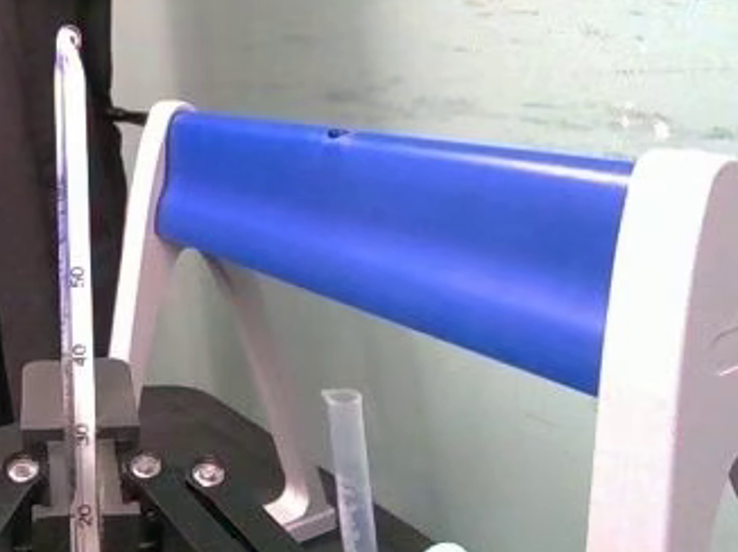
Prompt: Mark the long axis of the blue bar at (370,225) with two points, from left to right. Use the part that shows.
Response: (162,163) and (619,299)

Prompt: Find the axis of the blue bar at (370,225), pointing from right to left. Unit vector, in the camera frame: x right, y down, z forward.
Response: x=-0.66, y=-0.23, z=0.72

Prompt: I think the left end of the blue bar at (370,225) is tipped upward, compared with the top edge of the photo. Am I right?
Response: yes

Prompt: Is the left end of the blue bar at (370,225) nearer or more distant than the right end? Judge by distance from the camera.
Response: more distant

